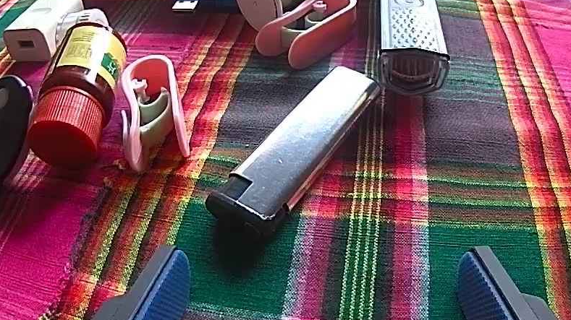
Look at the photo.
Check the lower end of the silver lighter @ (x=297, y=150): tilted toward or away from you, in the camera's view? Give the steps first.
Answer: Ends: lower (x=228, y=230); upper (x=366, y=71)
Axis, upper to lower (right, down, forward): x=-0.55, y=0.63, z=-0.55
Result: toward me
